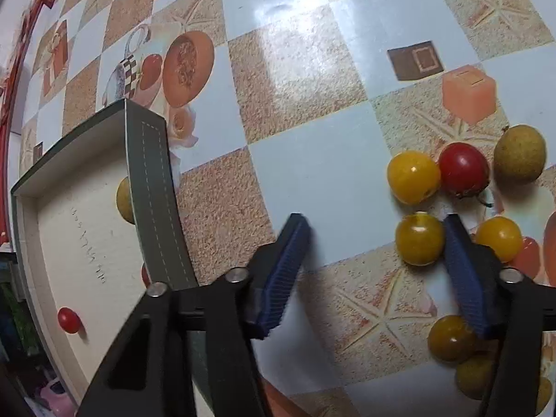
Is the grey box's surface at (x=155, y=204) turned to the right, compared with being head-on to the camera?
Yep

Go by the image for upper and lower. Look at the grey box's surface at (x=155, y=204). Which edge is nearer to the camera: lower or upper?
Lower

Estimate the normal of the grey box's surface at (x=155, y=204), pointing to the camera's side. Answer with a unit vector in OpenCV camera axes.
[0.91, -0.29, -0.29]

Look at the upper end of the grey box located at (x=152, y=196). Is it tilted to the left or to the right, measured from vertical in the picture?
Left

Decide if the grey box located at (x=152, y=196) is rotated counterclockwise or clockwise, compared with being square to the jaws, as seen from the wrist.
CCW

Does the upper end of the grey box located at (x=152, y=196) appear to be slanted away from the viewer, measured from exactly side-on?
Yep

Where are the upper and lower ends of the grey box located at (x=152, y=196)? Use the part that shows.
(x=145, y=98) and (x=177, y=292)

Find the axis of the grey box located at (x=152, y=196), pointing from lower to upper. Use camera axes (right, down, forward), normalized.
[-0.27, -0.96, 0.09]

